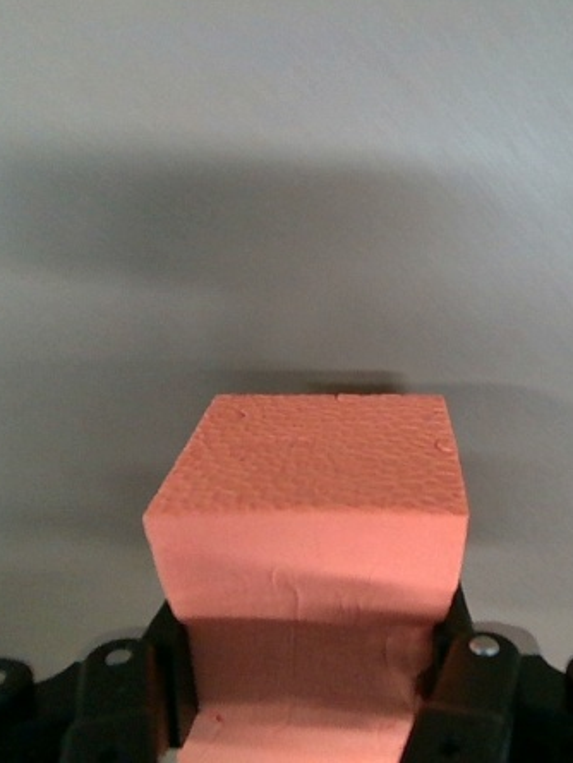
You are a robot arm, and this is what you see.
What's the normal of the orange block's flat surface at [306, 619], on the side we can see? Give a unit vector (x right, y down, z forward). x=-0.09, y=0.45, z=-0.89
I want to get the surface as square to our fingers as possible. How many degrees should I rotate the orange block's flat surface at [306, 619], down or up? Turn it 18° up
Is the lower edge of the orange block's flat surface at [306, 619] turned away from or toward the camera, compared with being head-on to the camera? Away
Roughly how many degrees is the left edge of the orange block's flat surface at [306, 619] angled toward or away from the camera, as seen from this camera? 4° away
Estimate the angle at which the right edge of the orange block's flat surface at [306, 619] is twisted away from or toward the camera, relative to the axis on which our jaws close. 0°
